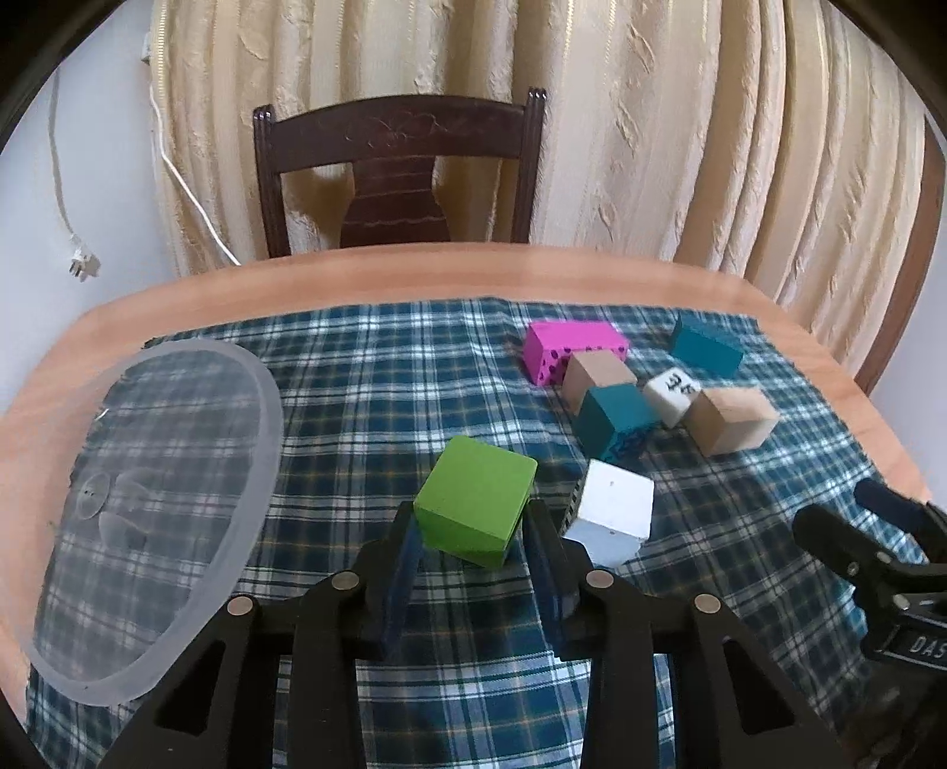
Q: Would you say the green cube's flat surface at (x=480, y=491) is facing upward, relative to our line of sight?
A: yes
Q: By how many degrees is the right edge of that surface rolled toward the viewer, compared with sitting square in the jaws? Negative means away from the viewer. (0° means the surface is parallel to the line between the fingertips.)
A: -2
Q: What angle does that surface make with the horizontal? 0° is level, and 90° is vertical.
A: 9 deg
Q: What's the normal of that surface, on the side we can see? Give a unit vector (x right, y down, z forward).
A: x=0.05, y=-0.67, z=-0.75
